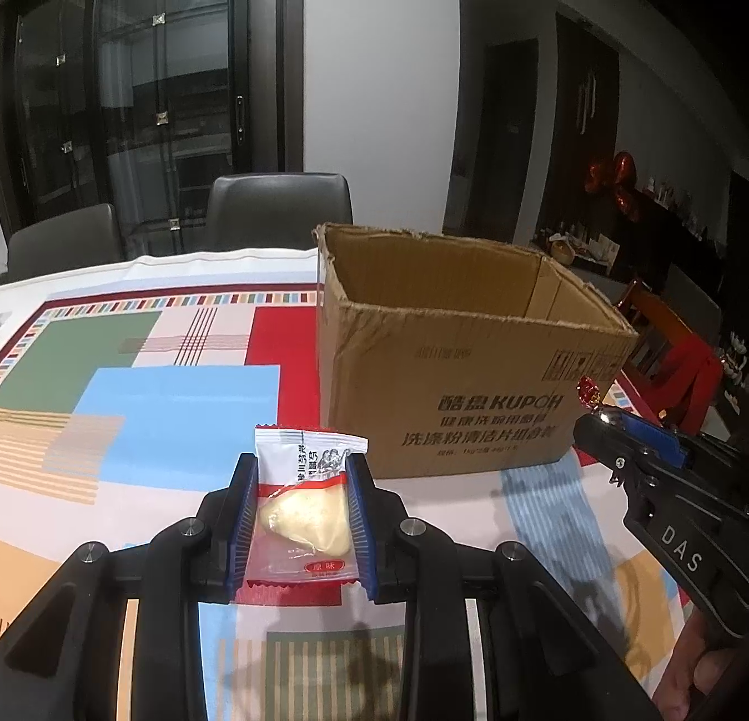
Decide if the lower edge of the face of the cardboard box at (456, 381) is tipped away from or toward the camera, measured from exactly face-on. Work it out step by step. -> Normal (right, down, forward): x=0.15, y=0.62, z=-0.77
Result: Away
